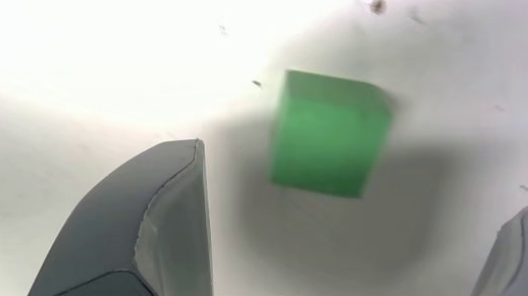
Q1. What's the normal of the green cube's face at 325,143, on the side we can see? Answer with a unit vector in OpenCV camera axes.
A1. x=-0.06, y=0.43, z=-0.90

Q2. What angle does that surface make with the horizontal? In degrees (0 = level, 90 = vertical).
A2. 2°.

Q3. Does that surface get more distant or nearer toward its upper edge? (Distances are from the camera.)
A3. Nearer.

